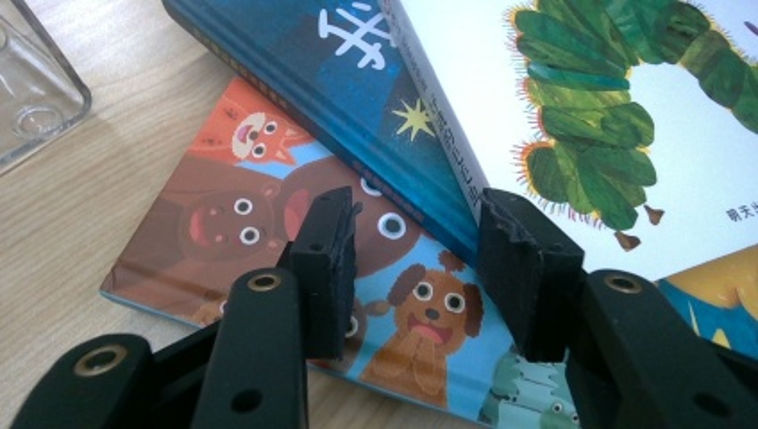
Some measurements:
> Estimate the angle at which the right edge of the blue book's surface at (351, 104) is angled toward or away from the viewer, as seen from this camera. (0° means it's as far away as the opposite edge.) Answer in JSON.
{"direction": "away", "degrees": 5}
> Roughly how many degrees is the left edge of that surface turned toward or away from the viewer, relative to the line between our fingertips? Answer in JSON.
{"direction": "toward", "degrees": 7}
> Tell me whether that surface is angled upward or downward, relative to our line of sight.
Up.
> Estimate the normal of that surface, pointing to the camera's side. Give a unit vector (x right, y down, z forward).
[0.12, -0.40, -0.91]
